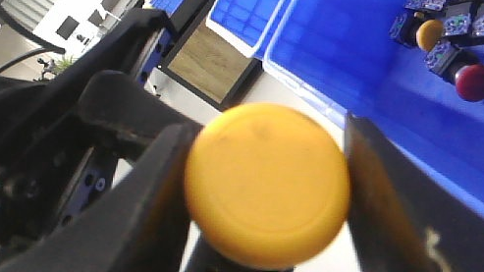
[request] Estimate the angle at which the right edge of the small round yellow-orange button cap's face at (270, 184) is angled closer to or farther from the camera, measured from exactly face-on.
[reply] 0 degrees
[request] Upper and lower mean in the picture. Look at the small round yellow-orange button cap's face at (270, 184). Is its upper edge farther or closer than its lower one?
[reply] farther
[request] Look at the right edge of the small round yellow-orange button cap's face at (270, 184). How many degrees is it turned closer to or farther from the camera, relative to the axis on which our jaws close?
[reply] 0 degrees
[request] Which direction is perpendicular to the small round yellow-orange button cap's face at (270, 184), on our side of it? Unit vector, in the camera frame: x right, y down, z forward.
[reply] [-0.06, -0.35, -0.94]
